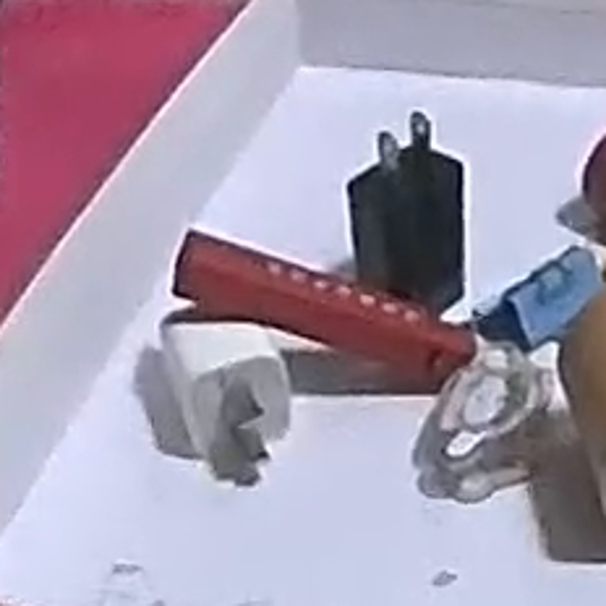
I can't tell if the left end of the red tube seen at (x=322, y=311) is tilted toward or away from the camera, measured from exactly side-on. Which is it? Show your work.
Ends: left (x=174, y=261); right (x=470, y=361)
Axis, right to left (right, down, forward): x=-0.93, y=-0.31, z=-0.20
Result: toward

